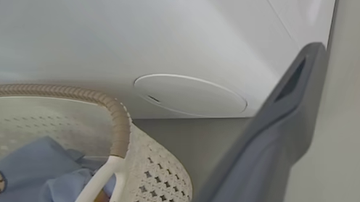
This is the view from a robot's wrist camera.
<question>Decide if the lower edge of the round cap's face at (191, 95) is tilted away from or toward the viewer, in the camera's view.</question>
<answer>away from the viewer</answer>
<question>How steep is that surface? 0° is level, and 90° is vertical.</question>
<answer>89 deg</answer>
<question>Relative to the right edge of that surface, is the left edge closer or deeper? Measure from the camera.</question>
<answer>deeper</answer>
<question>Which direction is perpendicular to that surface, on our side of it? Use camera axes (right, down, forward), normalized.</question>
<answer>[-0.29, 0.90, -0.32]</answer>
